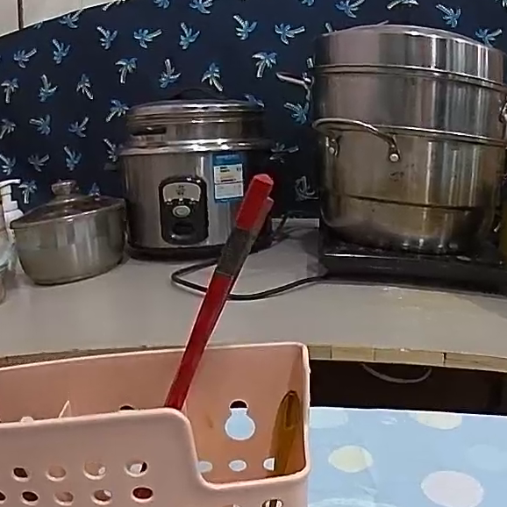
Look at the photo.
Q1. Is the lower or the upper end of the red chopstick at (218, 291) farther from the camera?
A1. Lower.

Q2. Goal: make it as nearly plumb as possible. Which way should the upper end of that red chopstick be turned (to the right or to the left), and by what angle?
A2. Turn it 25 degrees left.

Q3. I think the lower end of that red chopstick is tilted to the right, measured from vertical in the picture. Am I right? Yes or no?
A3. No.

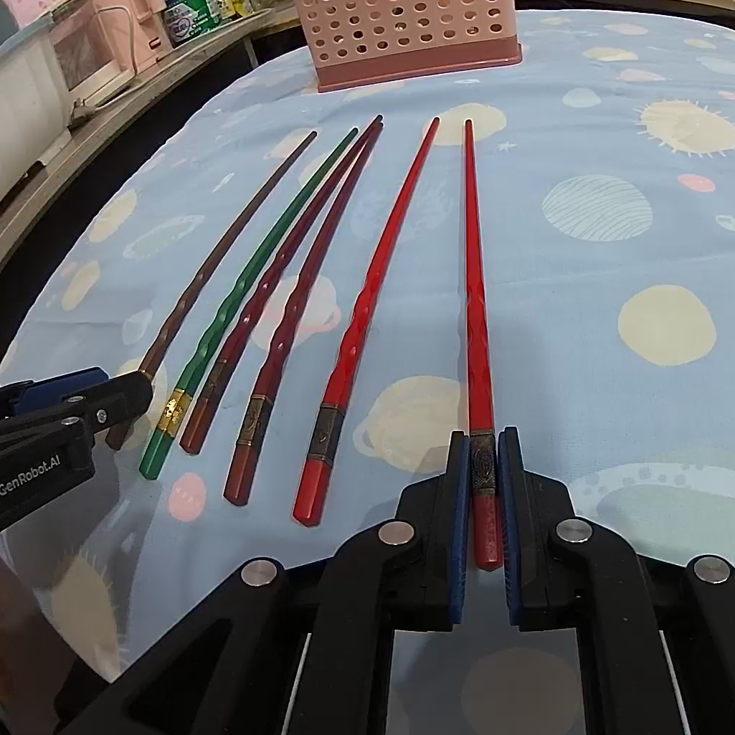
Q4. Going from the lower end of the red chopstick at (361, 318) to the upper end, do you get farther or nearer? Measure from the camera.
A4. Farther.

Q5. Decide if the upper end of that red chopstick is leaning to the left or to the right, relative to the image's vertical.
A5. Right.

